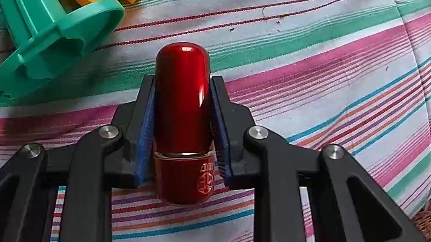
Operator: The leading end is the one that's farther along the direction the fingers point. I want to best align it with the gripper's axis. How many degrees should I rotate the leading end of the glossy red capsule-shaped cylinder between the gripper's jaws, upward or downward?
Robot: Turn it 51 degrees down
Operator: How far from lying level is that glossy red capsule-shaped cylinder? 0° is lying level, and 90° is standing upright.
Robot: 3 degrees
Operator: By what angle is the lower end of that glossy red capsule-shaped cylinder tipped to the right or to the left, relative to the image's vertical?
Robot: 1 degree right
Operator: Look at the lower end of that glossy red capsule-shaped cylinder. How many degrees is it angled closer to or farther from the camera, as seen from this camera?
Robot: 0 degrees
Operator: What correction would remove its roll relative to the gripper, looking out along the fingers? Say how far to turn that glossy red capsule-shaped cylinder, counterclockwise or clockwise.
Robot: Turn it 1 degree CW
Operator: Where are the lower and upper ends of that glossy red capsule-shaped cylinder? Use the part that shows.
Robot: x=184, y=204 and x=181, y=42
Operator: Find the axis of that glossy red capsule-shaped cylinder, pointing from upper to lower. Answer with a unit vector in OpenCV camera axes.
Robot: x=0.04, y=1.00, z=0.00
